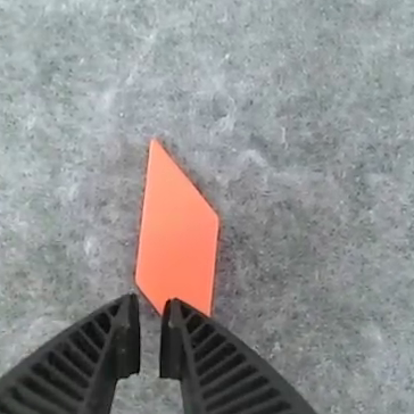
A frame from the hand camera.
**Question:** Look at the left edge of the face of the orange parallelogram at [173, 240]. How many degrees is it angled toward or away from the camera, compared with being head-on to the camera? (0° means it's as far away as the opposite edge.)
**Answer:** toward the camera by 3 degrees

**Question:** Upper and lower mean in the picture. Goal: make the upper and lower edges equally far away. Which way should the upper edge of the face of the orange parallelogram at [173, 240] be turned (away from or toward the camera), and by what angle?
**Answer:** turn it toward the camera by 6 degrees

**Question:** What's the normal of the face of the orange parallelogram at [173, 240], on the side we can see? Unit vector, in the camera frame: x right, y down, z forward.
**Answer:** x=0.12, y=-0.17, z=-0.98

